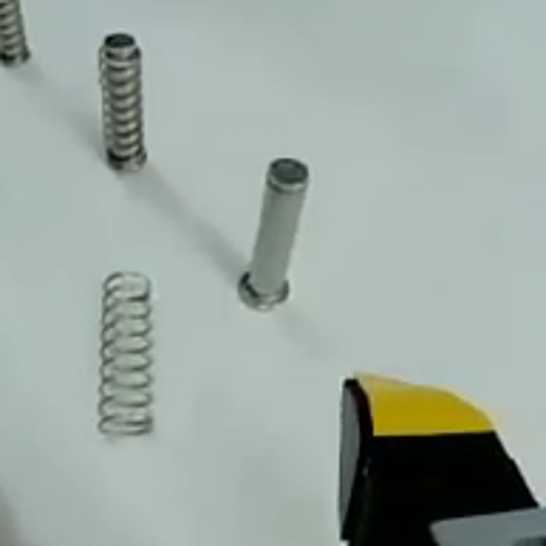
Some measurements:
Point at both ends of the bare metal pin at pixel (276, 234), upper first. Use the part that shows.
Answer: (290, 159) and (259, 309)
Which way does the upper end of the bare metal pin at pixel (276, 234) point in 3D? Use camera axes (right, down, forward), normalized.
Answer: [0.13, -0.59, -0.80]
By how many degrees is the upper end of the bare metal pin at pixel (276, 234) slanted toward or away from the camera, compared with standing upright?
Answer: 0°.
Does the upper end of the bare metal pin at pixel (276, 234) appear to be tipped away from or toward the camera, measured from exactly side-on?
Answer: Toward.
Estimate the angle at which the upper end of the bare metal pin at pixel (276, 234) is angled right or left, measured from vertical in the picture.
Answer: Right by 12°.
